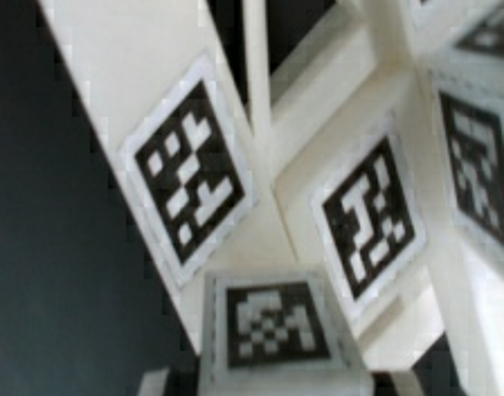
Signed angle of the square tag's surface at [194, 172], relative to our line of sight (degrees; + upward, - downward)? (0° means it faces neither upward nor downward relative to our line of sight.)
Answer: -16
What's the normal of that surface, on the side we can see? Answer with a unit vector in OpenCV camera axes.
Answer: (0.12, 0.31, -0.94)
